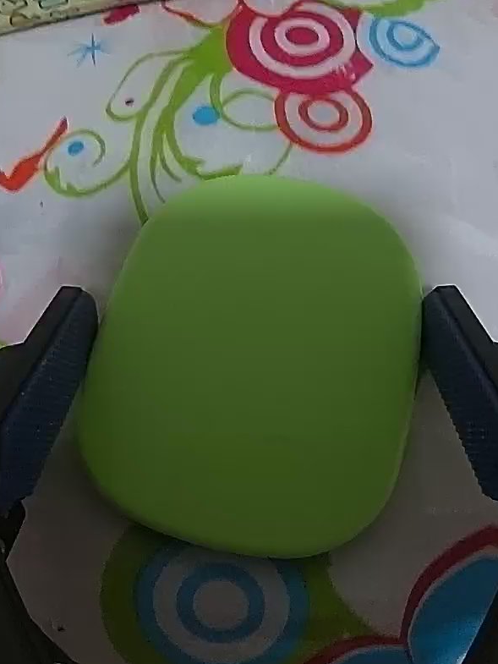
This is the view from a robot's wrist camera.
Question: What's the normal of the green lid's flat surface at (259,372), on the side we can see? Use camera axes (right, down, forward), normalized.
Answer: [-0.04, -0.28, -0.96]

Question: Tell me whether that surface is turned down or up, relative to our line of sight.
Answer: Up

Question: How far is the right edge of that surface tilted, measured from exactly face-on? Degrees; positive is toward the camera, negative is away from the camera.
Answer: 2

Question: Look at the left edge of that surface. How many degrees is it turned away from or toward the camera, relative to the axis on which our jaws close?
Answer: 2° away from the camera

